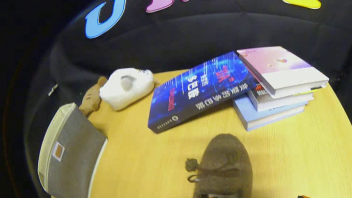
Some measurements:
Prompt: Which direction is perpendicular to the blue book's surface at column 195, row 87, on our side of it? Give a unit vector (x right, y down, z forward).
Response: [-0.57, -0.65, -0.51]

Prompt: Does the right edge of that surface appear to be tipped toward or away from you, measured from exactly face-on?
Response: toward

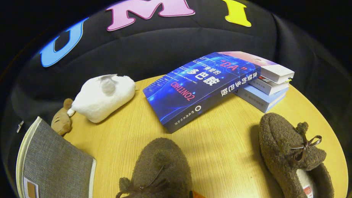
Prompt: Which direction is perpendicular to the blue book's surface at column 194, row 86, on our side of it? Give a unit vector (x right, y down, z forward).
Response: [-0.40, -0.67, -0.63]

